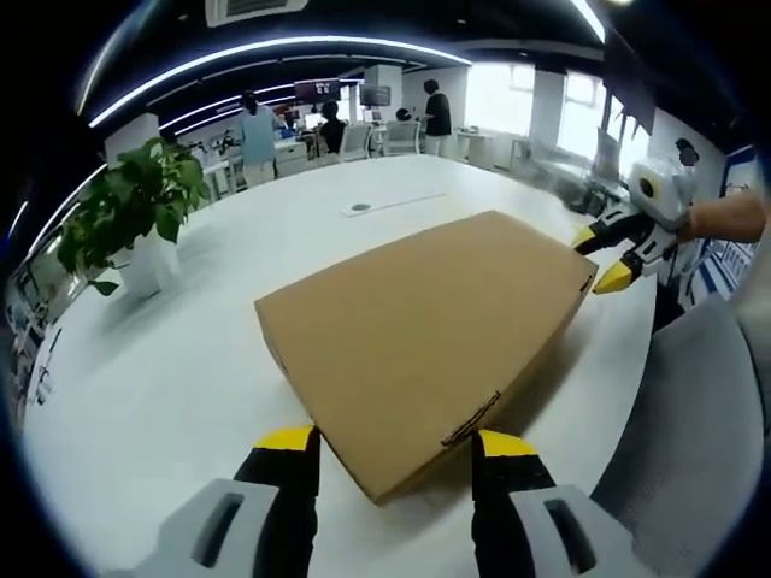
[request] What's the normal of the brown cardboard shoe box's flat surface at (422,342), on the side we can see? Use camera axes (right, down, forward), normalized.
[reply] x=-0.02, y=-0.77, z=-0.63
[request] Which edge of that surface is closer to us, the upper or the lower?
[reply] Lower.
